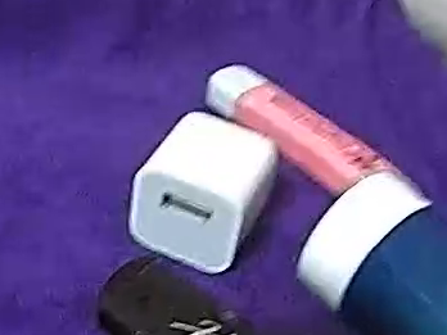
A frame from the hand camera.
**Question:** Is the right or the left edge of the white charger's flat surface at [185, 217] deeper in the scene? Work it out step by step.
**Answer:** Normal (right, down, forward): [-0.33, 0.47, -0.82]
Result: the left edge

